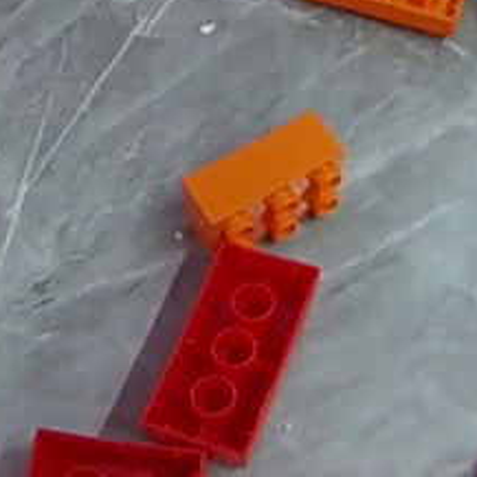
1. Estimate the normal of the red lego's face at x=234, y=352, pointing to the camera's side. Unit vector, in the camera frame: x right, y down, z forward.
(-0.06, -0.42, -0.90)
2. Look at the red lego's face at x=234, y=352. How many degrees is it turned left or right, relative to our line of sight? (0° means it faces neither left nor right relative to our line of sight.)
3° left
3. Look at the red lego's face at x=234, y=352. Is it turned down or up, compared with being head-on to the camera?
Up
